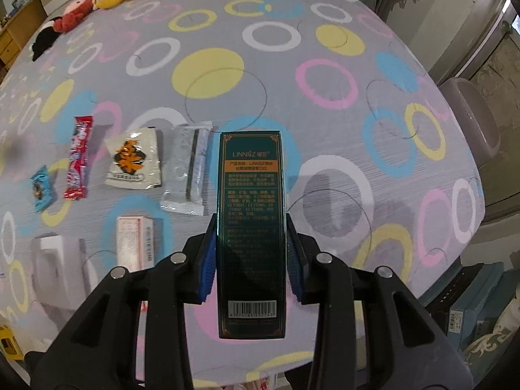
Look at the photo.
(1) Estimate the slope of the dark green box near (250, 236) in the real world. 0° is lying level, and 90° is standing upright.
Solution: 2 degrees
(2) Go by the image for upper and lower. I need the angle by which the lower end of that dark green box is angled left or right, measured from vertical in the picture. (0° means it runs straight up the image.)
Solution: 0 degrees
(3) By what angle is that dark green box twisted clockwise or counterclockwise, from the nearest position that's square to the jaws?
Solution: Counterclockwise by 1 degree
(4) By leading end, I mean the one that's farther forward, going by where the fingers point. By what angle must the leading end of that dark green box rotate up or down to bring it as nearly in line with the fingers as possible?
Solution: Turn it down by 57 degrees
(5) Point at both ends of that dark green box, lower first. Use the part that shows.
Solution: (251, 340) and (249, 130)
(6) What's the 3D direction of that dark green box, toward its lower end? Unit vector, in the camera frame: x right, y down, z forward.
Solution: [0.02, 0.98, -0.19]
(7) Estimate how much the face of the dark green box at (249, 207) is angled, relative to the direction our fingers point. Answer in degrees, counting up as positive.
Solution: 32
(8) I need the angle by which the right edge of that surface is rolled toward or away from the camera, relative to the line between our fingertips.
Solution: Toward by 2 degrees
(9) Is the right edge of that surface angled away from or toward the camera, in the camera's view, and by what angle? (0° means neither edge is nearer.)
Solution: Toward by 3 degrees
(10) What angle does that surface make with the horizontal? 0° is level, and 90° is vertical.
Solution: 4 degrees
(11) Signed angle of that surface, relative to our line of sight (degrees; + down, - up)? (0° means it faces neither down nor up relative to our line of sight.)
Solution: -7
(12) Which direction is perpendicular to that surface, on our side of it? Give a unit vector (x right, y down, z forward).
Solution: [0.00, -0.18, -0.98]
